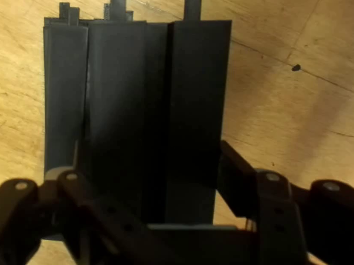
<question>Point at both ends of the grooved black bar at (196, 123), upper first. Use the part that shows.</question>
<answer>(205, 21) and (187, 226)</answer>
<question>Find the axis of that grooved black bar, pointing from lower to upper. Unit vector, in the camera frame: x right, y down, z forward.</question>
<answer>[0.08, -0.96, -0.27]</answer>
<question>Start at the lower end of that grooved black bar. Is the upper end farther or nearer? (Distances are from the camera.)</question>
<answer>Nearer.</answer>
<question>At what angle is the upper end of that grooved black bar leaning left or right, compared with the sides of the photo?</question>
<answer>5° right.</answer>
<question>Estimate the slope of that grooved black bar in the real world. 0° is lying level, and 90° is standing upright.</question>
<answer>1°.</answer>
